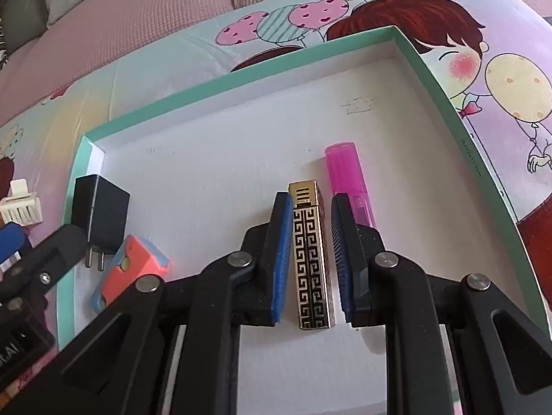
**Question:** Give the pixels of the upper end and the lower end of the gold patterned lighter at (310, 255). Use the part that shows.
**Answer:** (305, 180) and (315, 329)

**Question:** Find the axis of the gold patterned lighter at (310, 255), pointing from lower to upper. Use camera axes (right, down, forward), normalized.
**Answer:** [-0.02, -0.94, 0.34]

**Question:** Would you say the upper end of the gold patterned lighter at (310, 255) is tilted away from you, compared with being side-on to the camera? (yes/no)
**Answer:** Yes.

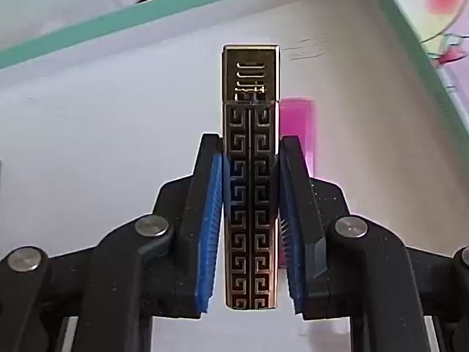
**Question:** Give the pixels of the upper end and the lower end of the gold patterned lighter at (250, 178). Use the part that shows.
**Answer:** (248, 45) and (252, 309)

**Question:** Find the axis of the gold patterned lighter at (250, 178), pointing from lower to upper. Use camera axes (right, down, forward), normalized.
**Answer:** [-0.02, -0.98, -0.19]

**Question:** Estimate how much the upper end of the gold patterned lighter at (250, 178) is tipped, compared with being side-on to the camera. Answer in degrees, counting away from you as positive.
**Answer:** -13

